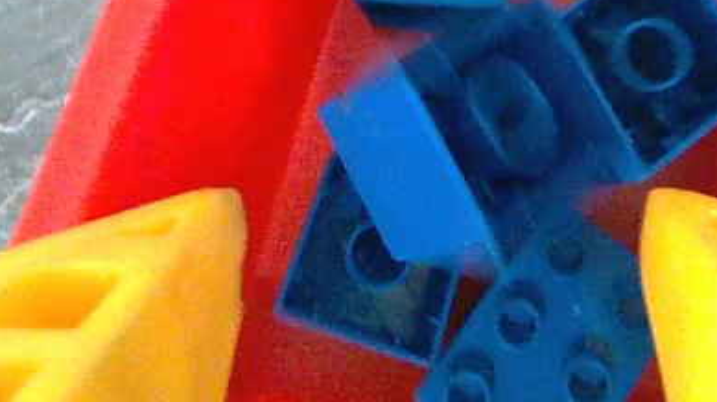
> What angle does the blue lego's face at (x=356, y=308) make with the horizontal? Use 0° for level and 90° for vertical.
5°
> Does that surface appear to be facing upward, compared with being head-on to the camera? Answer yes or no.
no
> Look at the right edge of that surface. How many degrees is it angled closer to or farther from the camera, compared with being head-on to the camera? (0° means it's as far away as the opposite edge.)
closer by 10°
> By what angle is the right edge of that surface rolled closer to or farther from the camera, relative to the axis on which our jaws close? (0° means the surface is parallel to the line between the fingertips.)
closer by 3°
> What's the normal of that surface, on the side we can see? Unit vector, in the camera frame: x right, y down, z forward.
x=-0.17, y=0.11, z=-0.98
